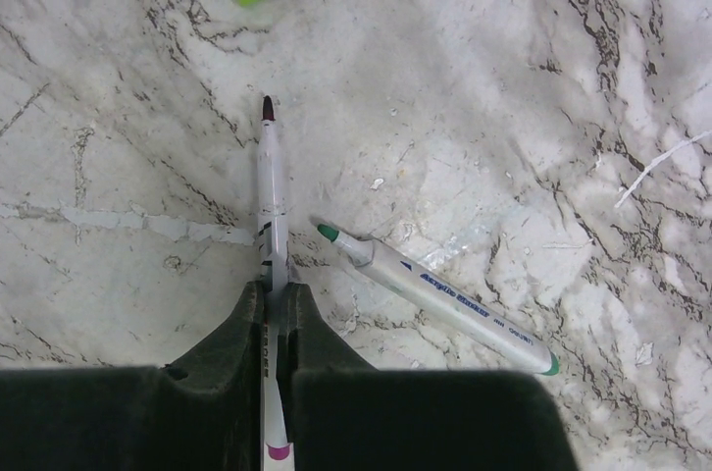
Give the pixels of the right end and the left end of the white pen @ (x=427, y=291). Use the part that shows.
(x=558, y=370) and (x=318, y=225)
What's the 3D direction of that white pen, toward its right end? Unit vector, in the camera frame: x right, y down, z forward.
(0.81, 0.50, 0.30)
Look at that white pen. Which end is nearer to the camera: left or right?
the left end
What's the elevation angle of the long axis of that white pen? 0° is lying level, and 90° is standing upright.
3°
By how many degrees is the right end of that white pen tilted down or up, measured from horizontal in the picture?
31° down
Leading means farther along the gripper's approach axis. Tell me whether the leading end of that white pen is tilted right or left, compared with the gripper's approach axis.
left
